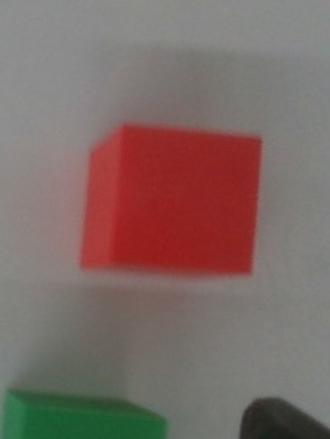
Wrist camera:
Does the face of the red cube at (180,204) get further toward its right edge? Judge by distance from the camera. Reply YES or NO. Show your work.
Normal (right, down, forward): [0.25, -0.11, -0.96]
Result: YES
